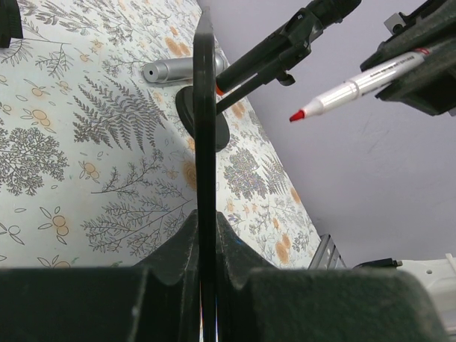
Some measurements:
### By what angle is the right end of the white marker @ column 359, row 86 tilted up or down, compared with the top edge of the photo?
up by 26°

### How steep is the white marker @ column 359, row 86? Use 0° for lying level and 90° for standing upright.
45°

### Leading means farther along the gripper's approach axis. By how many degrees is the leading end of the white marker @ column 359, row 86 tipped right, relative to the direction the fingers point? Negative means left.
59

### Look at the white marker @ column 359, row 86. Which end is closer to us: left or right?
left

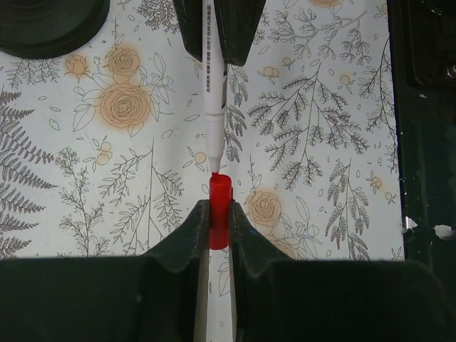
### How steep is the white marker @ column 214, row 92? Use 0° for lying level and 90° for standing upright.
44°

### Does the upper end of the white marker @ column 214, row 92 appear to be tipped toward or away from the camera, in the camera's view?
toward

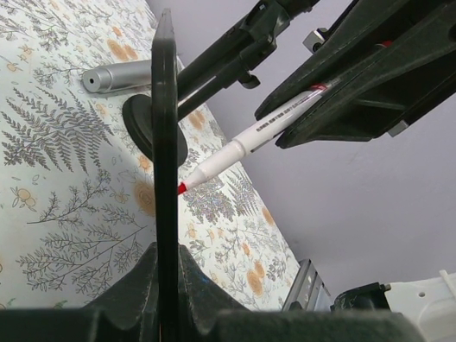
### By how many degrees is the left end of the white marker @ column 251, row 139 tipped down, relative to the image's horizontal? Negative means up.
35

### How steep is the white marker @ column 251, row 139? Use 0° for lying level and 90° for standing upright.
49°

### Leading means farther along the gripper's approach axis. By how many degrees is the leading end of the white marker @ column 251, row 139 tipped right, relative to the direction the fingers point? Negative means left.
55

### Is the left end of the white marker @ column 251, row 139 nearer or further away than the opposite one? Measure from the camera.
nearer

